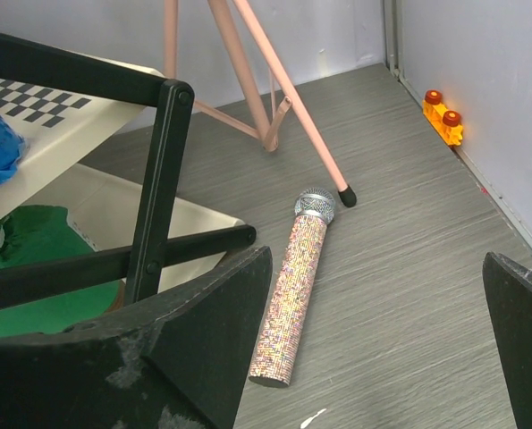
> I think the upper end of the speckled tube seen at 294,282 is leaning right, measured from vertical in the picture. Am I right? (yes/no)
yes
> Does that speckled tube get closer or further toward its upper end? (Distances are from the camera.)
further
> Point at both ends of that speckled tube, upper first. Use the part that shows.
321,188 and 265,385
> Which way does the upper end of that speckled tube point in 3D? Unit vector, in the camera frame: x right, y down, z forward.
[0.28, -0.77, 0.57]
